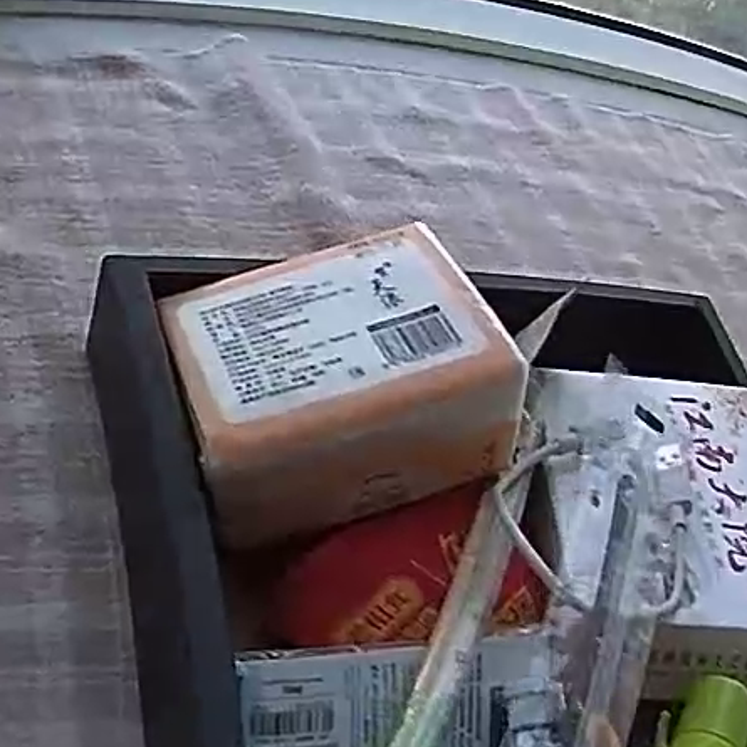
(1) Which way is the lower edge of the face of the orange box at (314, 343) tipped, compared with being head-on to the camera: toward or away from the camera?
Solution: Toward
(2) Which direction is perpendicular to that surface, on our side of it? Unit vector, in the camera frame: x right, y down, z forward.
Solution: x=0.00, y=-0.77, z=-0.64
